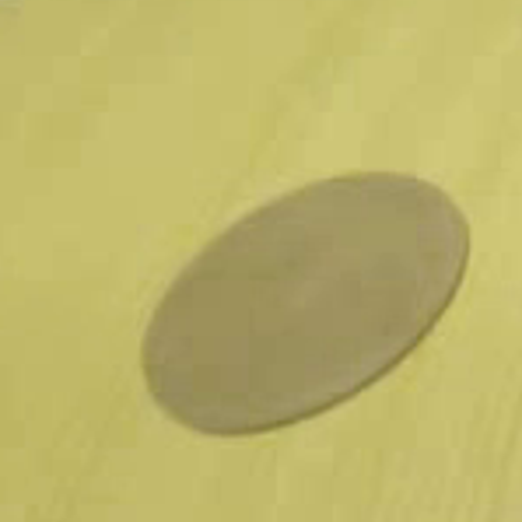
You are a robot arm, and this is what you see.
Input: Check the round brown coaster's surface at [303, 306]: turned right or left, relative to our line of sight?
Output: left
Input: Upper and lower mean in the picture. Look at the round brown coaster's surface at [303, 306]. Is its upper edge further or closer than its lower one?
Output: further
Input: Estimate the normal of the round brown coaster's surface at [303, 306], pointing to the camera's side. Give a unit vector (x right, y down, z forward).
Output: [-0.43, -0.72, -0.55]
